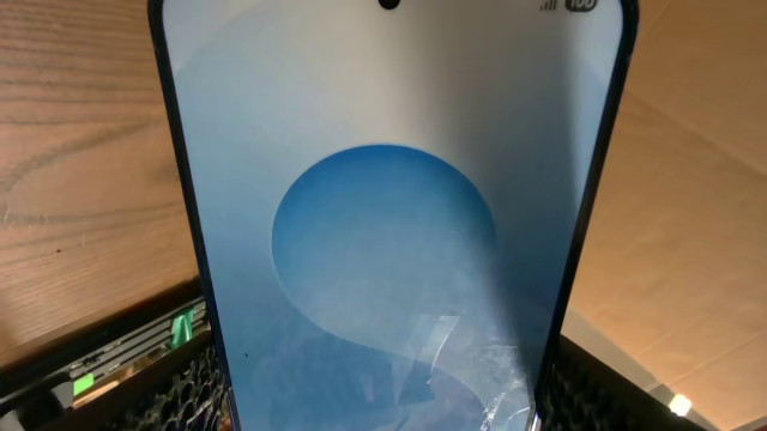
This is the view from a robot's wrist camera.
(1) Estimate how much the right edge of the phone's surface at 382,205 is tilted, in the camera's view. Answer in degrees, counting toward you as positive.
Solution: 3
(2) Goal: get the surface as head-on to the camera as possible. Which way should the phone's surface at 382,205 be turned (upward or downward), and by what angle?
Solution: Turn it upward by 21 degrees
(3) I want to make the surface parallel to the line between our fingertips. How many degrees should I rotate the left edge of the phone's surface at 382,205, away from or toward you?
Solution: Turn it toward me by 2 degrees
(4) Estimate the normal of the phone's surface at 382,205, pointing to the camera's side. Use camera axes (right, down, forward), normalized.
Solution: [-0.05, 0.38, -0.92]
